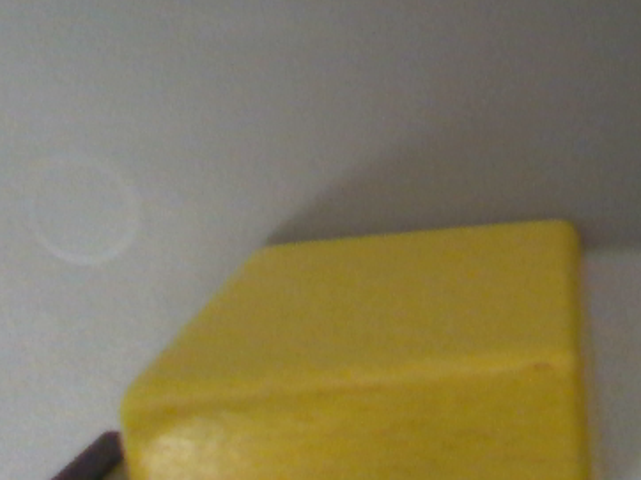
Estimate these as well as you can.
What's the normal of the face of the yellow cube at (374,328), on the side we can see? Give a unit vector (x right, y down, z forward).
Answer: [-0.15, -0.94, -0.30]
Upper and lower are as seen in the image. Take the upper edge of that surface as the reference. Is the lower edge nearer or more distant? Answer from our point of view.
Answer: nearer
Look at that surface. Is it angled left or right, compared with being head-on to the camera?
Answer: left
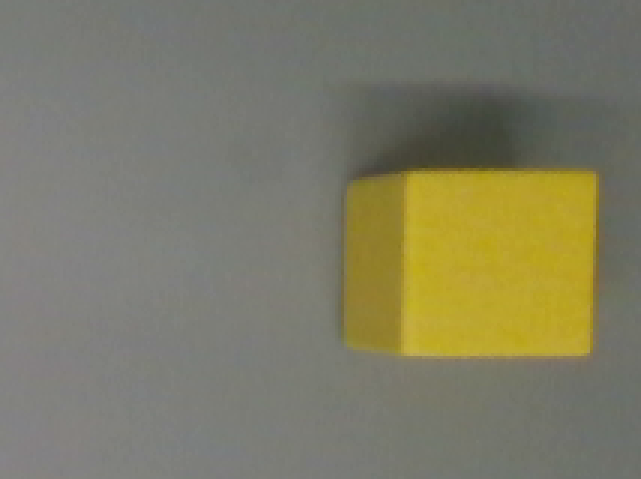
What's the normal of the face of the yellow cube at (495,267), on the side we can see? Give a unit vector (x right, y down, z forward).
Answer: [0.29, -0.02, -0.96]
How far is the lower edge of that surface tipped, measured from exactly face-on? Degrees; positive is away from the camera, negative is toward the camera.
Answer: 0
